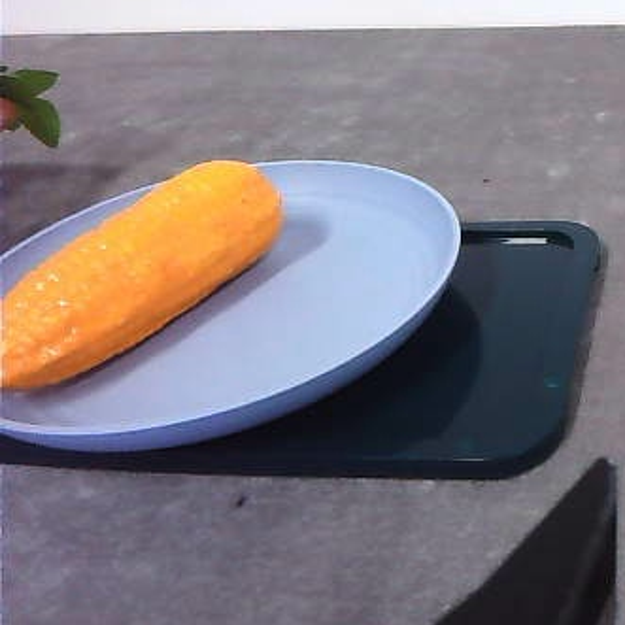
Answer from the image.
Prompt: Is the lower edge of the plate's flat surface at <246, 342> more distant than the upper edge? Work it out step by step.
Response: Normal (right, down, forward): (-0.22, -0.80, -0.55)
Result: no

